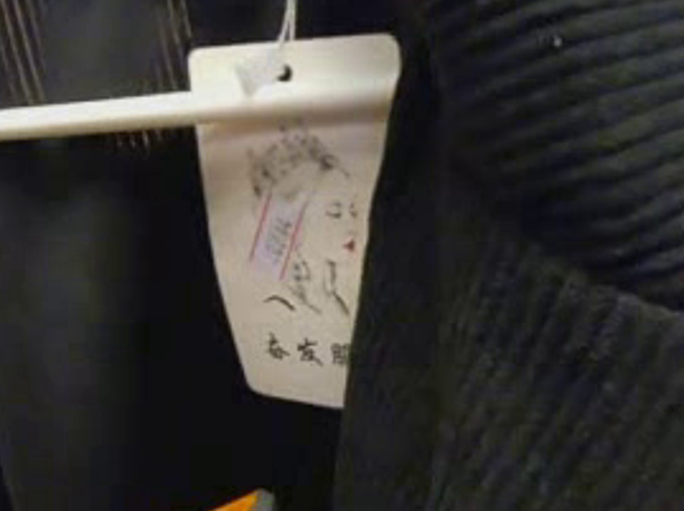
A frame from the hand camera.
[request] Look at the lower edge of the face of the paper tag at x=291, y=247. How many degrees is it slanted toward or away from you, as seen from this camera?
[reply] away from me by 19 degrees
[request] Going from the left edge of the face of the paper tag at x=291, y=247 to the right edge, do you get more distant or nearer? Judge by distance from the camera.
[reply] nearer
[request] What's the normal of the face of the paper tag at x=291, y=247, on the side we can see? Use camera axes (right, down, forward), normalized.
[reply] x=-0.33, y=0.30, z=-0.89
